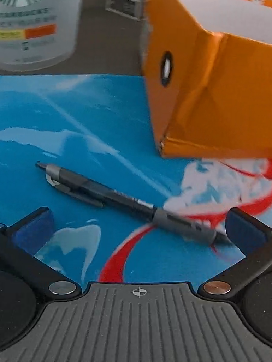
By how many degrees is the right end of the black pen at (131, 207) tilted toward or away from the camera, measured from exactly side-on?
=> Toward by 5 deg.
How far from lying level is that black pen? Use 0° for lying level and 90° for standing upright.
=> 1 deg.
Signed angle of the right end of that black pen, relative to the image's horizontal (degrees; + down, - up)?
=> 21
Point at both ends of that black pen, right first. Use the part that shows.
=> (229, 242) and (35, 166)
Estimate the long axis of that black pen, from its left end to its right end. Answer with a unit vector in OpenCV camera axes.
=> (0.93, 0.36, -0.10)
